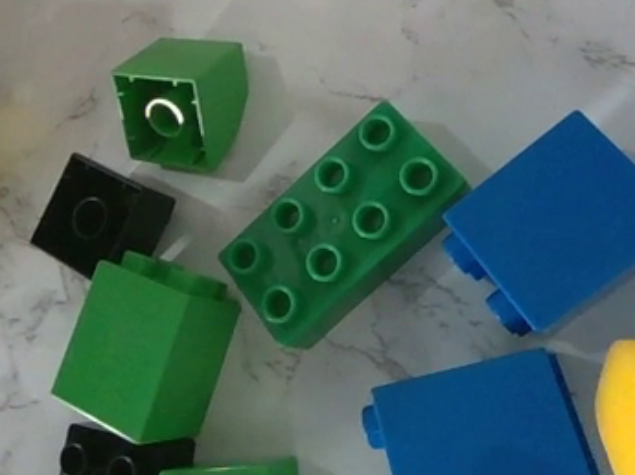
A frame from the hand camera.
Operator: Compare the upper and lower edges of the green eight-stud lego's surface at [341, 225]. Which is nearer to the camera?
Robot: Lower
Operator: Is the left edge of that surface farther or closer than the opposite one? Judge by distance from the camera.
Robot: Farther
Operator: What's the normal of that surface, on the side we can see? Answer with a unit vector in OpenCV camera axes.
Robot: x=-0.33, y=-0.14, z=-0.93
